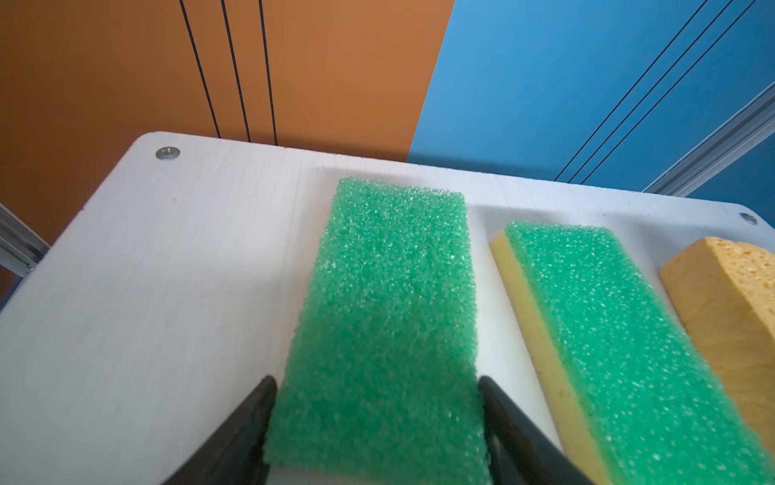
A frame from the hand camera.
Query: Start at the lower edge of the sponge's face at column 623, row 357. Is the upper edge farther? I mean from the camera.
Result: yes
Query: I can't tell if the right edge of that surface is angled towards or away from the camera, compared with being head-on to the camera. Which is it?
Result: away from the camera
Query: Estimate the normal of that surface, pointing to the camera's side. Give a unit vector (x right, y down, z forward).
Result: (0.18, -0.60, -0.78)
